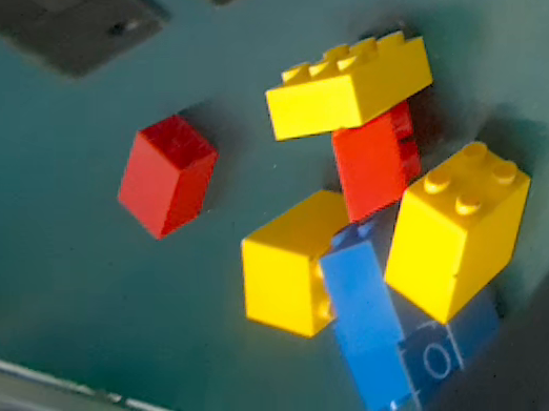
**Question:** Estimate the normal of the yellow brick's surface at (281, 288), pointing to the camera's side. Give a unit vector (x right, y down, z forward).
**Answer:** x=-0.77, y=0.40, z=-0.49

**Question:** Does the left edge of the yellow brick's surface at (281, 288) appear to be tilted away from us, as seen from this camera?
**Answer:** yep

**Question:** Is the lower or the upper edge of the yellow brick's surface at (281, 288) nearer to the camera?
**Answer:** the upper edge

